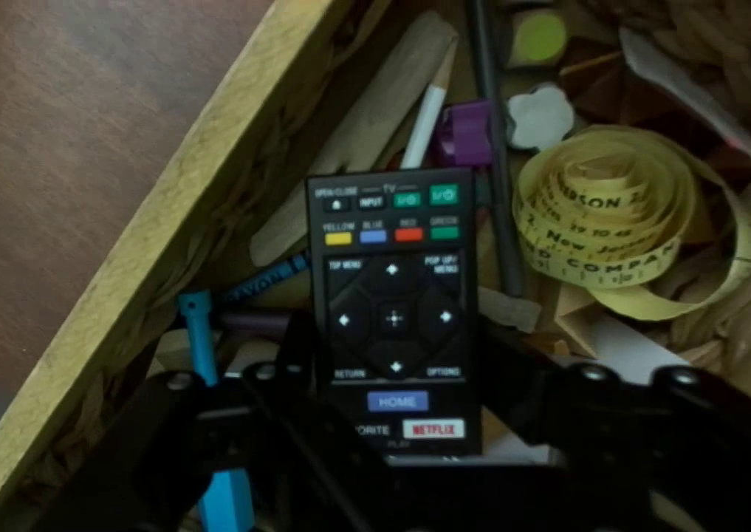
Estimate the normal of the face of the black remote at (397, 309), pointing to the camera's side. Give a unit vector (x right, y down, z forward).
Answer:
[0.06, 0.09, -0.99]
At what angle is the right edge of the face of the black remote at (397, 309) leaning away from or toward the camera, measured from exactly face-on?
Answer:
6° away from the camera.
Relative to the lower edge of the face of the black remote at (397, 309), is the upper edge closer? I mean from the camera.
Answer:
Yes.
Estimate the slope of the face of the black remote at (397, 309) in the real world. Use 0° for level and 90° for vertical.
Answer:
8°.
